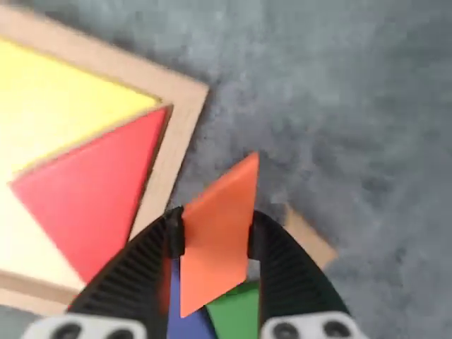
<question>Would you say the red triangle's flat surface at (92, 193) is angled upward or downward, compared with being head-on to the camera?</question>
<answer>down</answer>
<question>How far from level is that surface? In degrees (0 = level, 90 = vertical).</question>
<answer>1°</answer>
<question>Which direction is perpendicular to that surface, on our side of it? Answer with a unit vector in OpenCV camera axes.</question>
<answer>[0.05, 0.34, -0.94]</answer>
